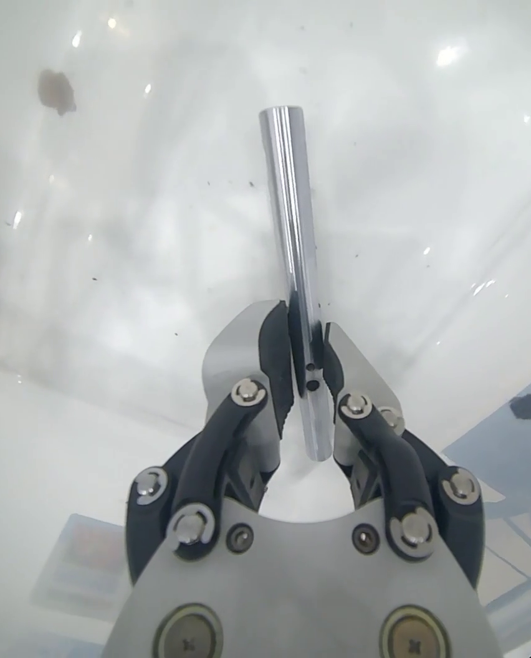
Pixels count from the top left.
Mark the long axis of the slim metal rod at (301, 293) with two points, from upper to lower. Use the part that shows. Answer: (279, 106) and (321, 460)
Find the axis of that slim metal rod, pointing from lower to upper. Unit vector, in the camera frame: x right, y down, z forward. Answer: (-0.16, -0.92, -0.36)
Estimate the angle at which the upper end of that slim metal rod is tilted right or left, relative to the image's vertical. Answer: left by 7°
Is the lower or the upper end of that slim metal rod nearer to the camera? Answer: upper
